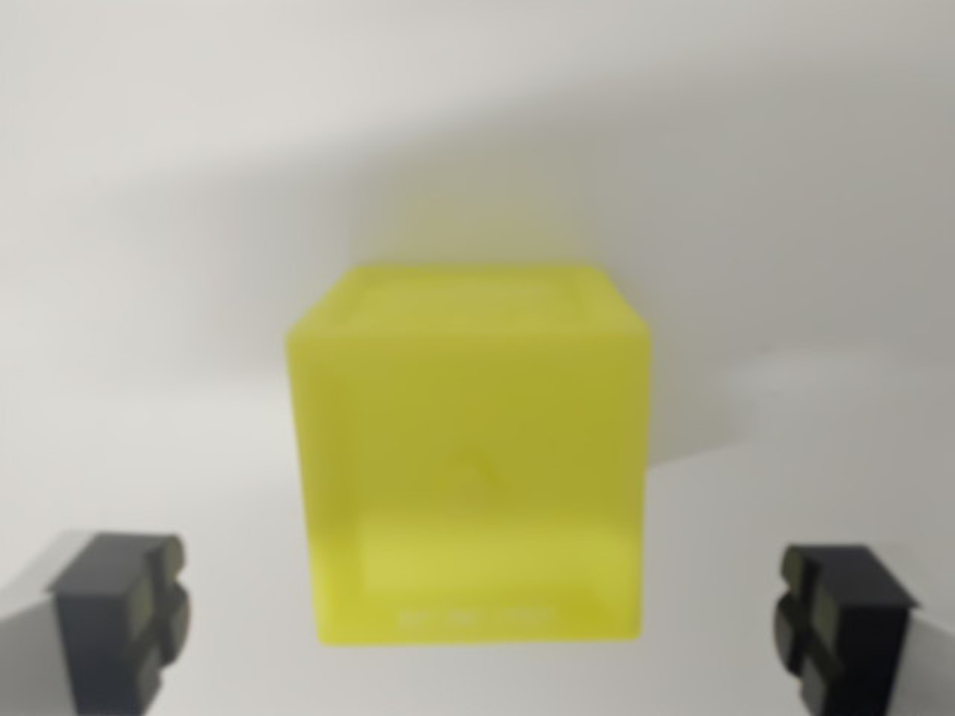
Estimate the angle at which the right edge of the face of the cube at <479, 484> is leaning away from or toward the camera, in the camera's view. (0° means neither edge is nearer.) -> away from the camera by 2°
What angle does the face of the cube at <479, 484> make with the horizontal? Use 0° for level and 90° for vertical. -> 2°
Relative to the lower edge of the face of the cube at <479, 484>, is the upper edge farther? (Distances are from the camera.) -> no
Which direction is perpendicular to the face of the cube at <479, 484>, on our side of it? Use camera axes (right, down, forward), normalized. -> [0.02, 0.29, -0.96]
